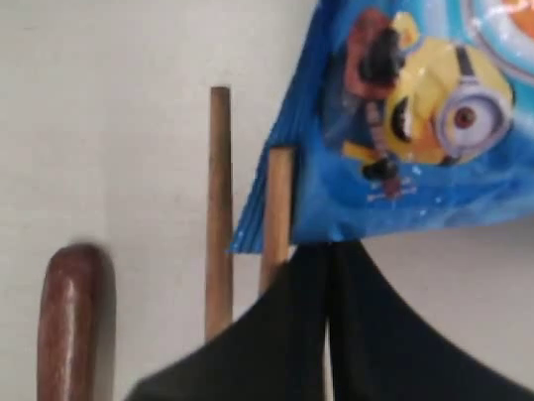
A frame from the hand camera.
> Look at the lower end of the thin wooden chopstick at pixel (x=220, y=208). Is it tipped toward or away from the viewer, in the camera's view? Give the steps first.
Ends: lower (x=219, y=339); upper (x=220, y=86)
Axis, upper to lower (right, down, forward): x=0.00, y=0.98, z=0.18
Result: away
